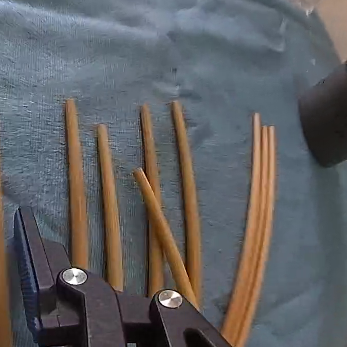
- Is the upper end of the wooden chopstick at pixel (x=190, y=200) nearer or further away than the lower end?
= Further away
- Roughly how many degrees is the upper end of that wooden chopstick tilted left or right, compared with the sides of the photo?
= Left by 6 deg
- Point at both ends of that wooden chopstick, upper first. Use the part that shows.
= (x=174, y=100) and (x=193, y=301)
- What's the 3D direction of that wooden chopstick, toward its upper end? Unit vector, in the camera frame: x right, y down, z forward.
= x=-0.15, y=-0.97, z=0.22
